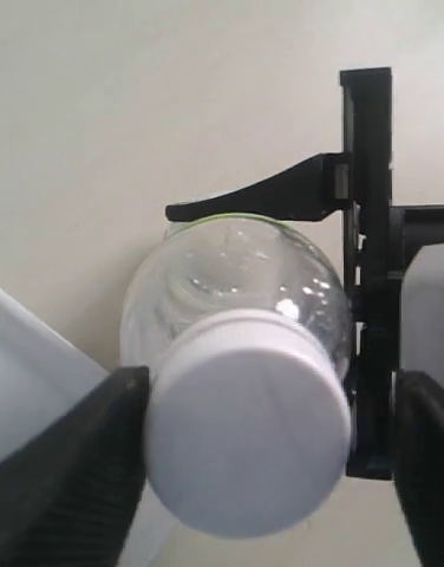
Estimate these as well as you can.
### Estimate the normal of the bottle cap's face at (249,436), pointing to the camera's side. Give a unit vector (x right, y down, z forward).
x=-0.03, y=0.12, z=-0.99

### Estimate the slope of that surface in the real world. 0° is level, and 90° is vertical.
25°

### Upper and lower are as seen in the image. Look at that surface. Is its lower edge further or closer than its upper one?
Further

